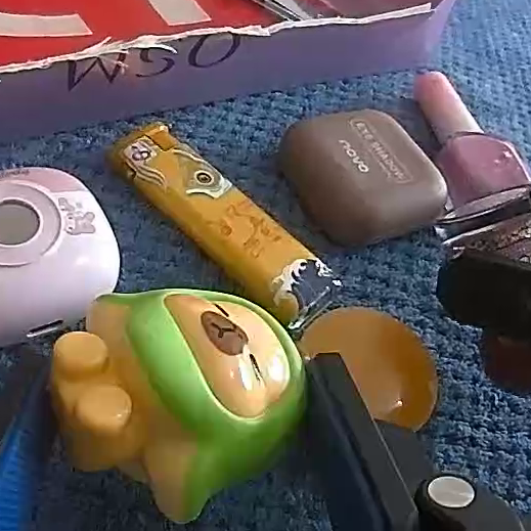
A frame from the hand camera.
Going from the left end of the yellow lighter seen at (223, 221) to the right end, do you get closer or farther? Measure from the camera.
Closer.
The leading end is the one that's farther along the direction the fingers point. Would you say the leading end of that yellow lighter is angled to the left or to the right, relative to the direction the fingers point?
Left.
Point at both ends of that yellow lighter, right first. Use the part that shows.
(321, 310) and (124, 132)
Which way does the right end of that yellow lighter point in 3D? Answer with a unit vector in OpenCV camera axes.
(0.71, 0.65, -0.25)
